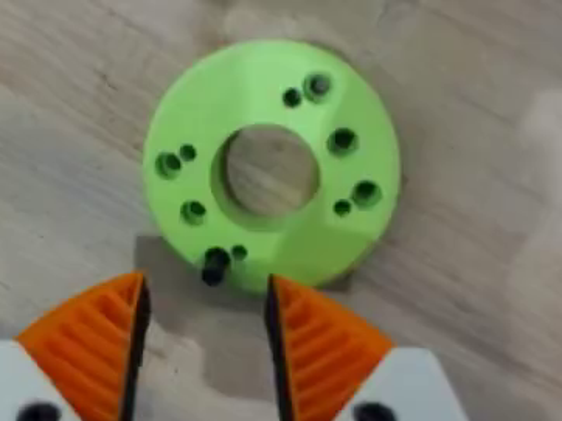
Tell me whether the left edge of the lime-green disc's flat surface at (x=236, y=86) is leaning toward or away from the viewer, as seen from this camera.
away
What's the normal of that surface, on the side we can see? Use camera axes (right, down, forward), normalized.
[-0.07, 0.28, -0.96]
